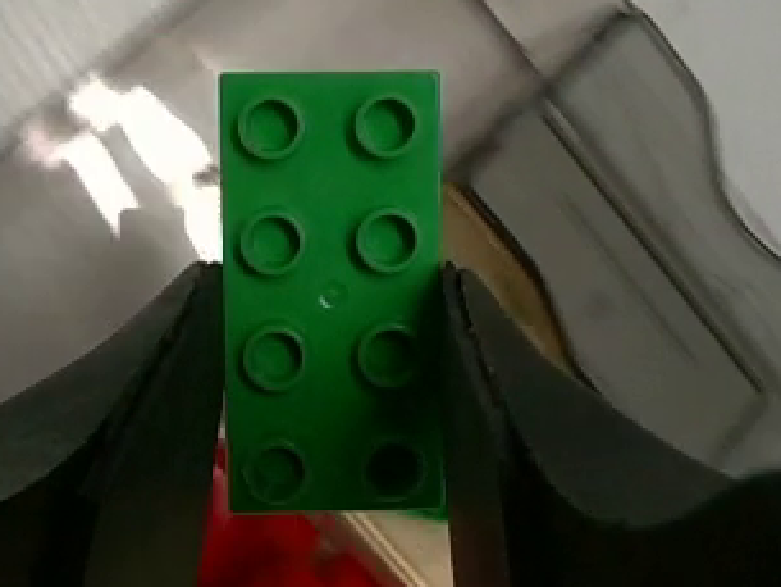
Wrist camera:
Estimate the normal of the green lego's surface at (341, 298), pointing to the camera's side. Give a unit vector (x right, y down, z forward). (0.13, 0.09, -0.99)
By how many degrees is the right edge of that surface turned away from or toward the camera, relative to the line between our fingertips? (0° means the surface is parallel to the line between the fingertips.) 7 degrees away from the camera
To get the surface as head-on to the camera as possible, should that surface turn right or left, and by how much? turn it 5 degrees left
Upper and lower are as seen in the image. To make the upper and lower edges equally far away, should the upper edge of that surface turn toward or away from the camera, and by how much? turn it 5 degrees away from the camera
